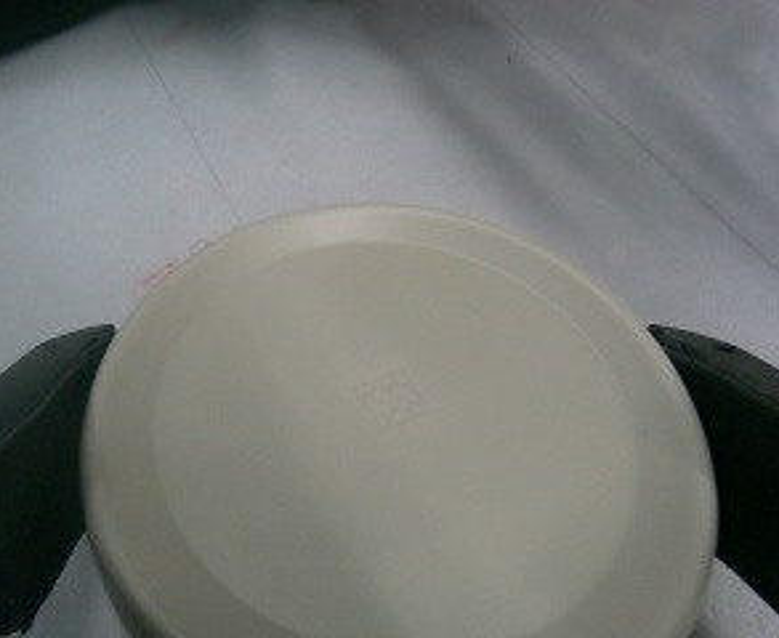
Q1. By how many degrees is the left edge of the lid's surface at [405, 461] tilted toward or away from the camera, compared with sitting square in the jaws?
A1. 0°.

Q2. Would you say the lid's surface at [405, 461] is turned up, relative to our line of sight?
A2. Yes.

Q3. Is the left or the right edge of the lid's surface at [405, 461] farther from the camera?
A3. The right edge.

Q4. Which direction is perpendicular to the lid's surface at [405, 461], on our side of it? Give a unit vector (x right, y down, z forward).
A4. (0.11, -0.55, -0.83)

